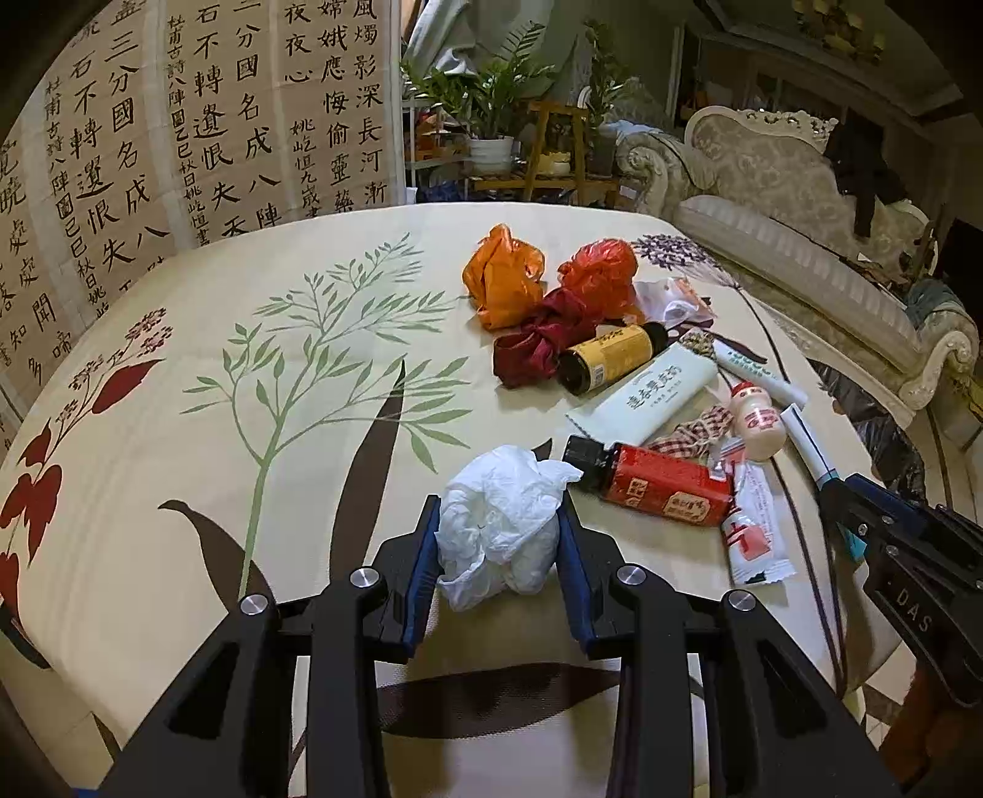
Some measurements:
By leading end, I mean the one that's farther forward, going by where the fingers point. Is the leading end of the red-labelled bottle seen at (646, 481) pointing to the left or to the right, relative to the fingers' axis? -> left
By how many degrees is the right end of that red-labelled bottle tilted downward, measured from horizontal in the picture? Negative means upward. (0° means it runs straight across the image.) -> 18
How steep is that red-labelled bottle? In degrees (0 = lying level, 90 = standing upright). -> 1°
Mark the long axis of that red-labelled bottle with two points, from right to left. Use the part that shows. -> (728, 507) and (563, 454)
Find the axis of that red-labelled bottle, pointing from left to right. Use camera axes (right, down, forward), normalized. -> (0.91, 0.28, -0.29)
